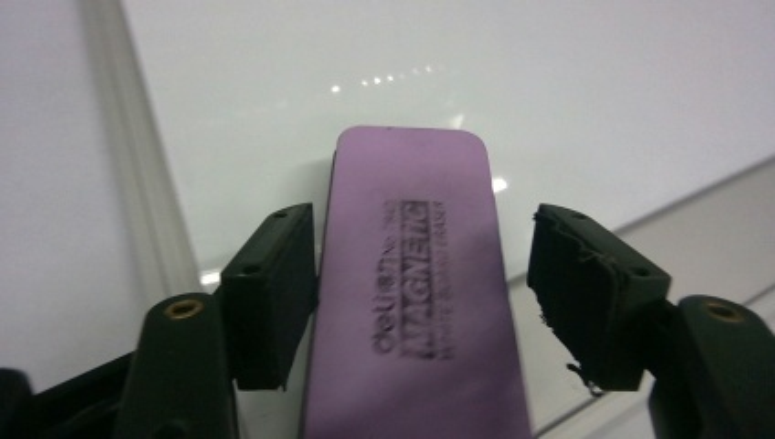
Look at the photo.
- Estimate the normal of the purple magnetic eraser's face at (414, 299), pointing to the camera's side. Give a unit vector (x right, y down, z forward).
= x=0.04, y=-0.53, z=-0.85
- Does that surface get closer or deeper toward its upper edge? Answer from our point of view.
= Deeper.
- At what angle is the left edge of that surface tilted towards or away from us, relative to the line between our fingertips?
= 3° towards.
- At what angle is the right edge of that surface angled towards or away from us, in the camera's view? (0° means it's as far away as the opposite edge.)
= 6° away.
